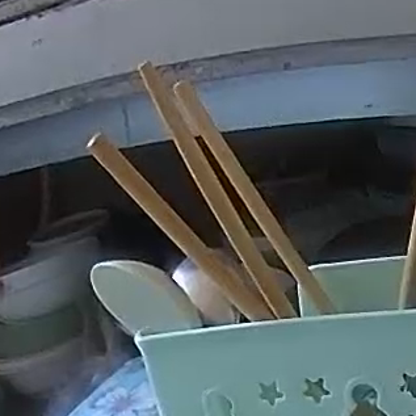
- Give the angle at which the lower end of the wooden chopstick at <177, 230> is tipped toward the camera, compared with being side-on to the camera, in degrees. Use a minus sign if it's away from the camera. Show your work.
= Ends: lower <266, 321>; upper <91, 138>
Axis, upper to lower (right, down, forward): x=0.67, y=0.70, z=0.24
Result: -14
